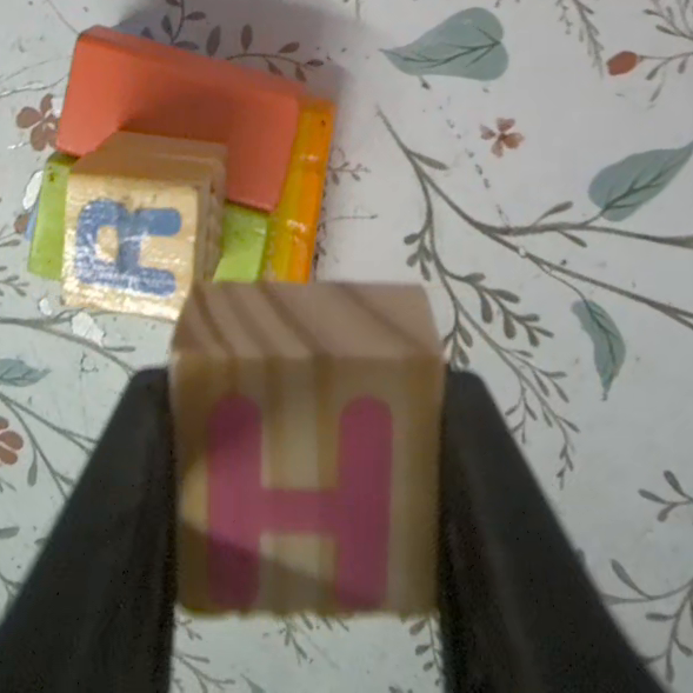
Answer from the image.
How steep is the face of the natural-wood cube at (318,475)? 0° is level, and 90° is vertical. 6°.
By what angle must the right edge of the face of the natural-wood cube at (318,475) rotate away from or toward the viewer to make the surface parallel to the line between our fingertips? Turn it 1° away from the viewer.
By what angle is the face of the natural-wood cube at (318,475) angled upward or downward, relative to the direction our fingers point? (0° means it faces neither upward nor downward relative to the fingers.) 19° upward.
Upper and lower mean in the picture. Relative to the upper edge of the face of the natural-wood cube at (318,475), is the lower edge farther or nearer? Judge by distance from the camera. Farther.
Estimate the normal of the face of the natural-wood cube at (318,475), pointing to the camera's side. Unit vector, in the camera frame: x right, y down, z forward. x=0.03, y=0.53, z=-0.85
